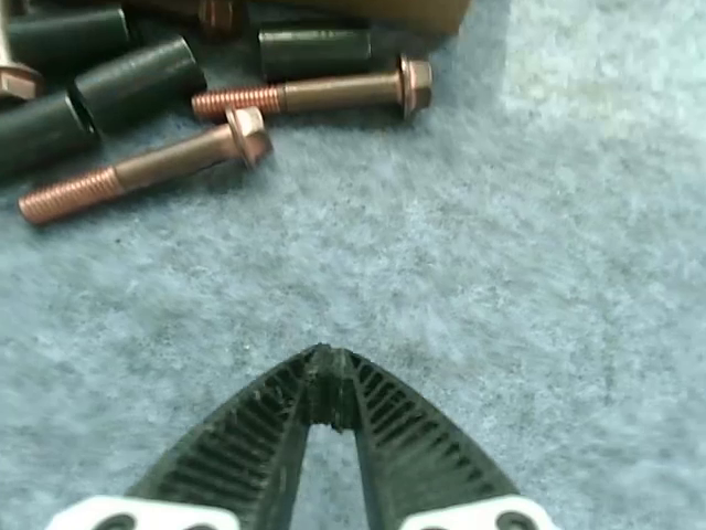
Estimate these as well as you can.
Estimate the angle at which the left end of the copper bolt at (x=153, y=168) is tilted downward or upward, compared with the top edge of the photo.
downward by 19 degrees
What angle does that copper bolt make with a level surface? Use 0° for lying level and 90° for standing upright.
5 degrees
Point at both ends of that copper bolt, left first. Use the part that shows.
(x=22, y=214) and (x=267, y=128)
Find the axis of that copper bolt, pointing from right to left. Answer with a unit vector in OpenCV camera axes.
x=-0.94, y=0.34, z=-0.03
